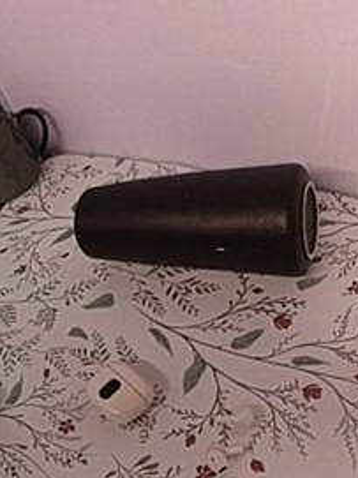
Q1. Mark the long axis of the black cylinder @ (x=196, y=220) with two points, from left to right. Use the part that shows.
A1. (x=76, y=224) and (x=316, y=221)

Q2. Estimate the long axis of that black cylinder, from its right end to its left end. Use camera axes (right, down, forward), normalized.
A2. [-0.90, 0.01, 0.44]

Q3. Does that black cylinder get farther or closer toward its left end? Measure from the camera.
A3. Farther

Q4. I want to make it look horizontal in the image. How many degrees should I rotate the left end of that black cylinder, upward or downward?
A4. Turn it up by 1 degree

